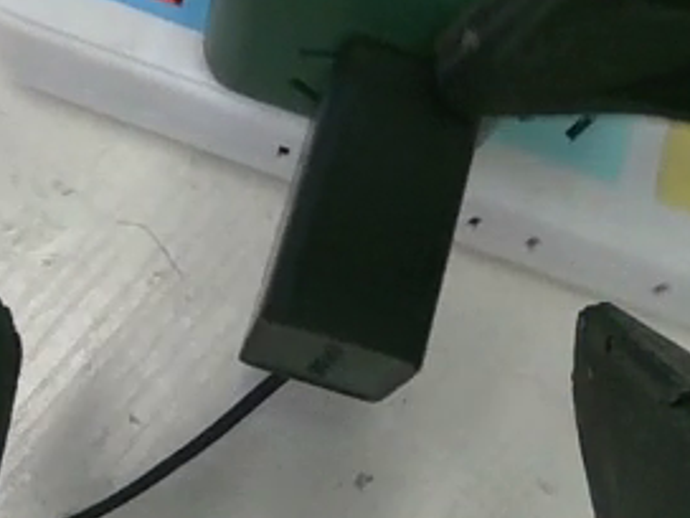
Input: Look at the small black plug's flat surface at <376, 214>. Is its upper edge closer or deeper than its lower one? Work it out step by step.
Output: Normal (right, down, forward): x=0.16, y=-0.25, z=-0.96
Result: deeper
